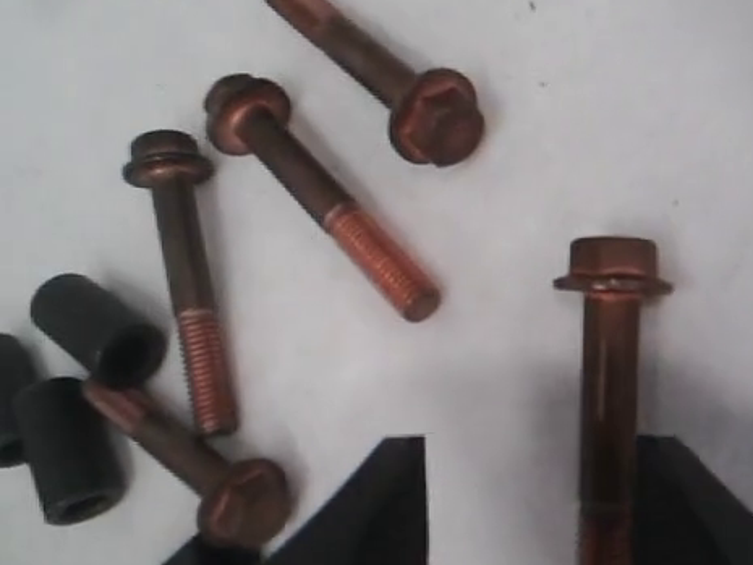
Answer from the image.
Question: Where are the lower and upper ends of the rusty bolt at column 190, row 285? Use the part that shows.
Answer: column 219, row 435 and column 160, row 131

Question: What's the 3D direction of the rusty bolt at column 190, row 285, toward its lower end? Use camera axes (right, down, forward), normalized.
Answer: x=0.22, y=0.95, z=-0.24

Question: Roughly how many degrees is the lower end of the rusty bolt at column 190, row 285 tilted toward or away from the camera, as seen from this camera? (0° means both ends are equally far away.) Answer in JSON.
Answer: {"direction": "toward", "degrees": 16}

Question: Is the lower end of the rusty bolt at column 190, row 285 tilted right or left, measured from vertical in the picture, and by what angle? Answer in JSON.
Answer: {"direction": "right", "degrees": 11}

